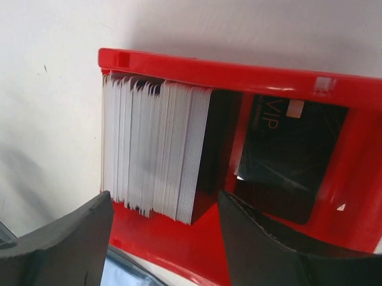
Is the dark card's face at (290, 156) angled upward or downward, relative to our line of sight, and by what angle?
Down by 16°
